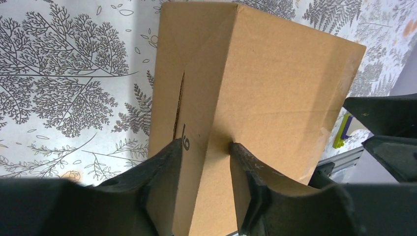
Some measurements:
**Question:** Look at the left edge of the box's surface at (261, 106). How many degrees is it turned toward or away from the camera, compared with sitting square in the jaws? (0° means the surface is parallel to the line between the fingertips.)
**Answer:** toward the camera by 32°

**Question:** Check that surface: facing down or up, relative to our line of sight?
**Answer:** down

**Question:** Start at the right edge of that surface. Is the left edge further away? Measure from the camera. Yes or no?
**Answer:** no

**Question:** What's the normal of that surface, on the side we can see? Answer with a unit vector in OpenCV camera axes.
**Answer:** (0.53, 0.39, -0.75)

